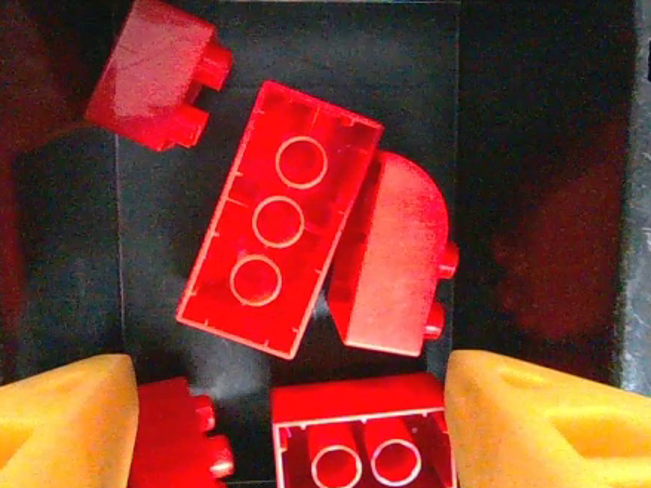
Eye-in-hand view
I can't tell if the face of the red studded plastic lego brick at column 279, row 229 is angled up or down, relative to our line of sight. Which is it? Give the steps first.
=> Normal (right, down, forward): (0.08, 0.22, -0.97)
Result: down
